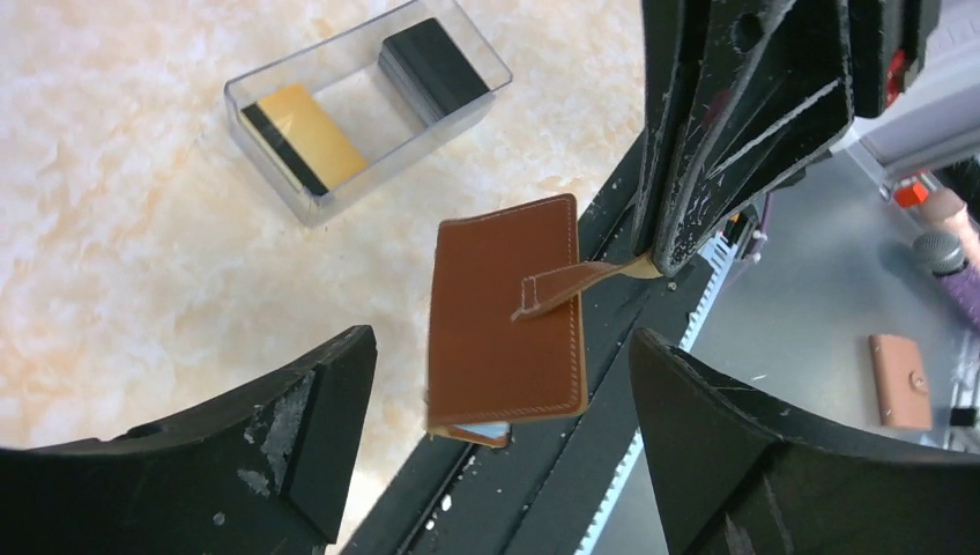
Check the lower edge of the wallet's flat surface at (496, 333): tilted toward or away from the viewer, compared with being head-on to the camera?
Toward.

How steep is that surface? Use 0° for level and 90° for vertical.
50°.

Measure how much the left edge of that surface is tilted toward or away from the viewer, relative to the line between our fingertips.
25° away.

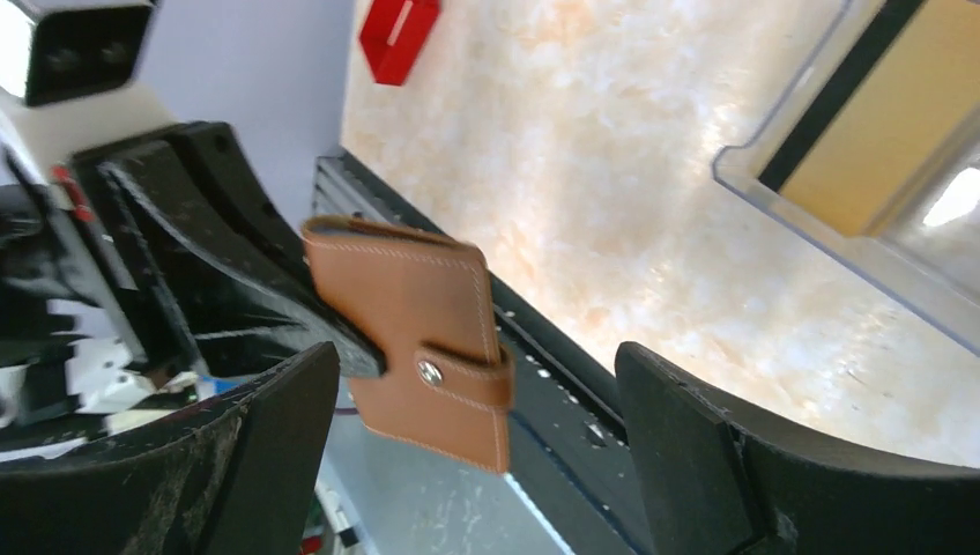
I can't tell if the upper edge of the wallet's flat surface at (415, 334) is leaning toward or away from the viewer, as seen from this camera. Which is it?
Toward.

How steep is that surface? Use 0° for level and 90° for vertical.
30°.

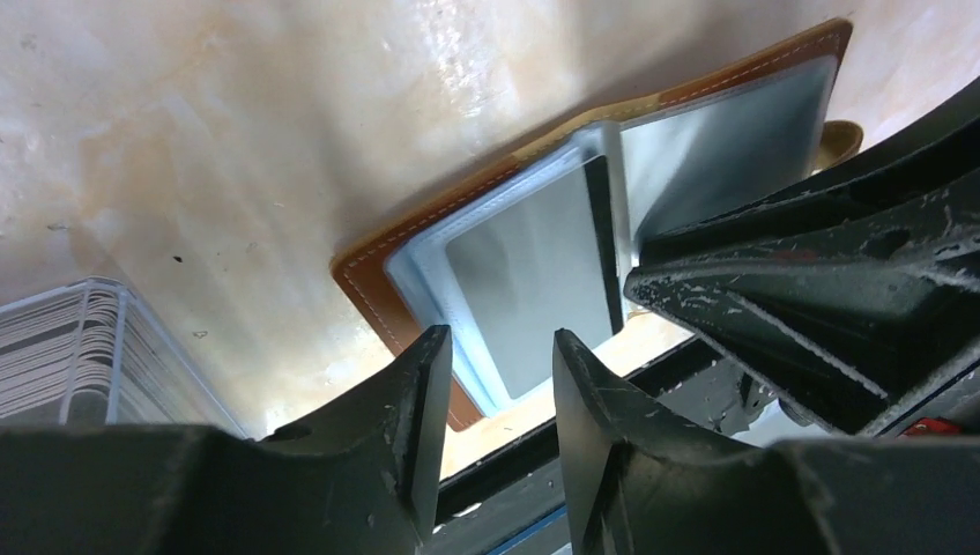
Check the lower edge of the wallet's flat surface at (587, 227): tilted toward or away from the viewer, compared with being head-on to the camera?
Away.

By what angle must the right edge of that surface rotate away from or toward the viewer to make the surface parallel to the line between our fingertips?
Turn it 24° toward the viewer.

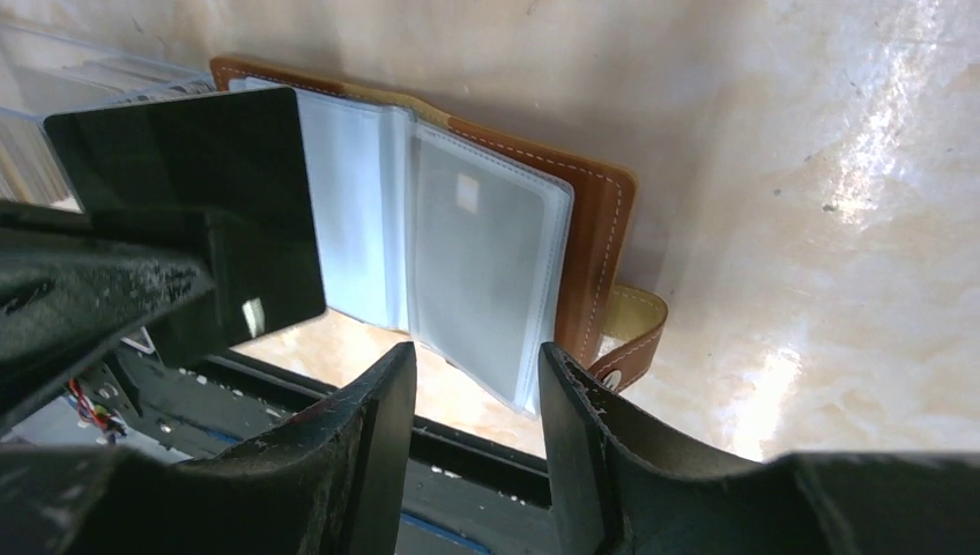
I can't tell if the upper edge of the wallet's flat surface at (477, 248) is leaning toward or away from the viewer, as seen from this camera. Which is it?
Toward.

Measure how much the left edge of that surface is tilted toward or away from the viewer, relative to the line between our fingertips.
41° away.

